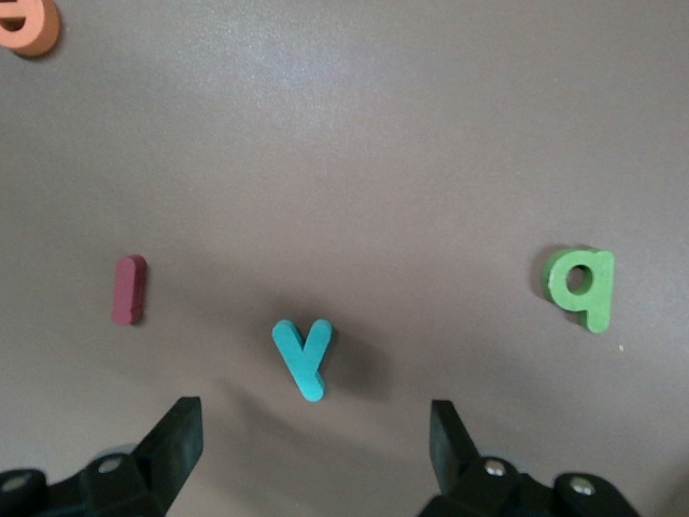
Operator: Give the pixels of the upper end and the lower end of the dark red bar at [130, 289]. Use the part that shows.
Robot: [133, 254] and [126, 324]
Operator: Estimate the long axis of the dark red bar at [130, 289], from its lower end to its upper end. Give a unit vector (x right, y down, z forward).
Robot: [0.16, -0.98, -0.11]
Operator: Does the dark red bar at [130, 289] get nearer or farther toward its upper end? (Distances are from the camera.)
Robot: Nearer.
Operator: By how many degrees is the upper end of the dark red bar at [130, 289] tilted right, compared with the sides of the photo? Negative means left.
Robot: 6
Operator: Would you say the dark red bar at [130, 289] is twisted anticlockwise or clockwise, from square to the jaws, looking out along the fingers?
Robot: Clockwise.
